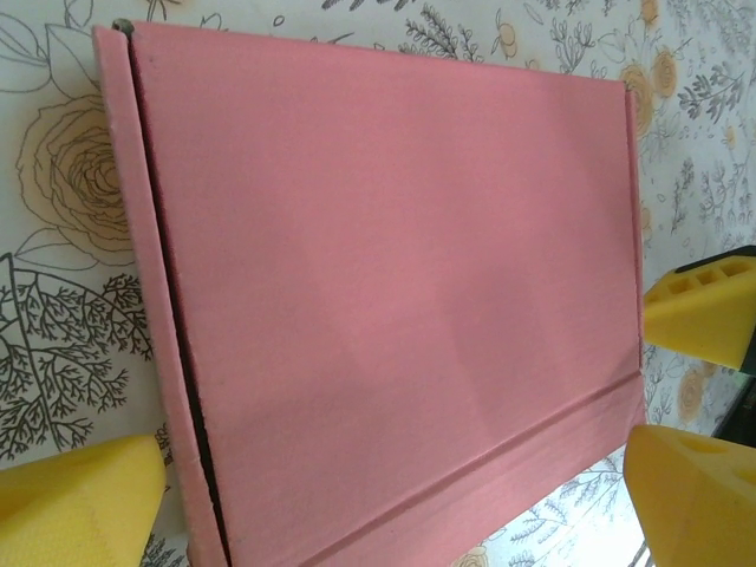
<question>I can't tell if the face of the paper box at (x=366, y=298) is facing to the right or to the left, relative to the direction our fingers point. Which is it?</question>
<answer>To the right.</answer>
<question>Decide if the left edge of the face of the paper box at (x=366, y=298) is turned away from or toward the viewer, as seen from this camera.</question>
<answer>Toward the viewer.</answer>
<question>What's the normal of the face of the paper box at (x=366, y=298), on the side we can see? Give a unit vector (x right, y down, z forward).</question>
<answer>(0.56, 0.04, -0.83)</answer>
